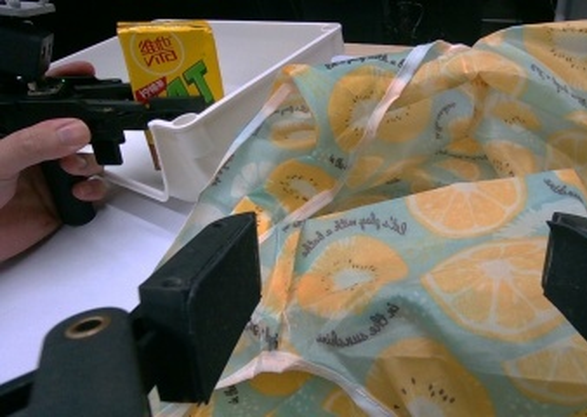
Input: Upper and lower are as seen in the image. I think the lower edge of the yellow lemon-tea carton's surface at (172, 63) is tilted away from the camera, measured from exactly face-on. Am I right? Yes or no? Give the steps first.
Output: Normal (right, down, forward): [0.13, 0.47, -0.87]
Result: Yes.
